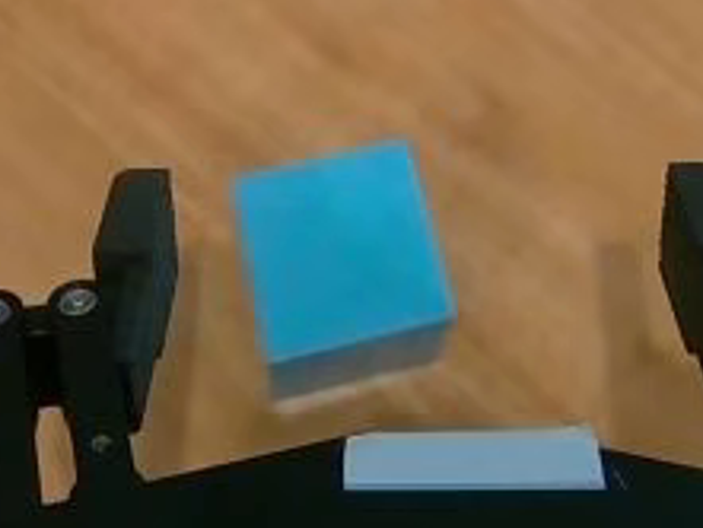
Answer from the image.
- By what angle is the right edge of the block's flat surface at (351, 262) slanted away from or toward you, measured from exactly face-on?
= Away by 2°.
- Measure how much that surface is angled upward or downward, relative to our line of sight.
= Up by 14°.
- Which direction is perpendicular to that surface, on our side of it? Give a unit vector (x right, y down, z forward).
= (0.03, -0.24, -0.97)
